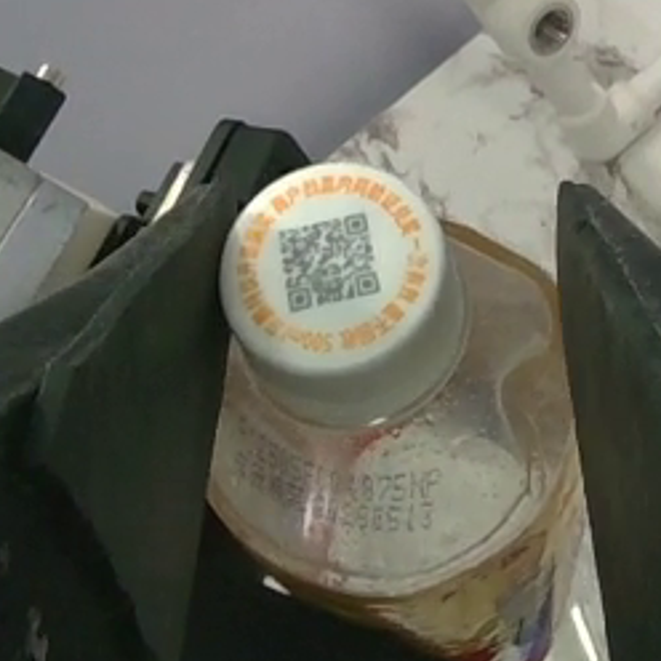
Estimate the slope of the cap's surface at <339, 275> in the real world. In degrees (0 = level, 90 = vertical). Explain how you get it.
Normal (right, down, forward): [-0.18, -0.28, -0.94]
Up: [-0.53, -0.44, -0.72]
Result: 26°
